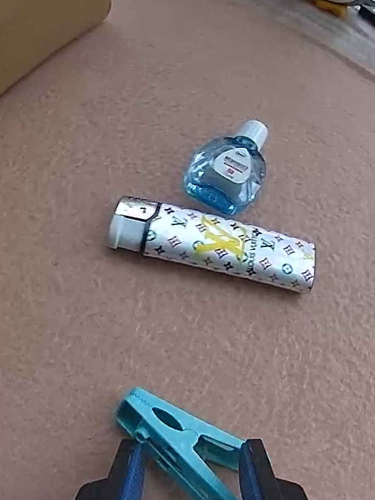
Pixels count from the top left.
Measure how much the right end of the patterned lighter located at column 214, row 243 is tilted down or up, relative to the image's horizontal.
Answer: Down by 14°.
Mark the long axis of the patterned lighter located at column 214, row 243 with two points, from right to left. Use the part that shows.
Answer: column 316, row 271 and column 111, row 220
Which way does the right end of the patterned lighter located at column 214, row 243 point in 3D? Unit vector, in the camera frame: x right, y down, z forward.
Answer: x=0.97, y=0.23, z=0.05
